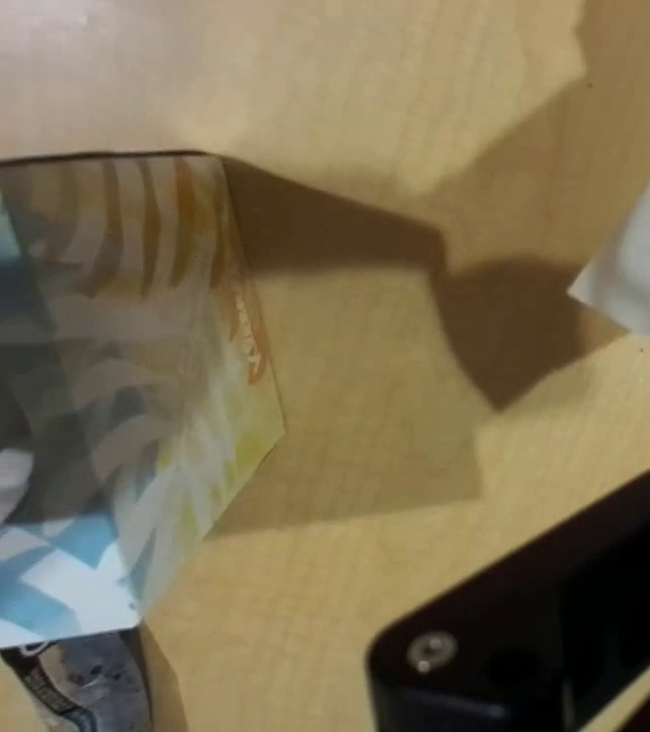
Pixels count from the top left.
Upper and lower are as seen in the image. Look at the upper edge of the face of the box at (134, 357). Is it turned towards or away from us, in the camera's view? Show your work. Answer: Normal (right, down, forward): (0.96, -0.12, -0.25)
Result: away
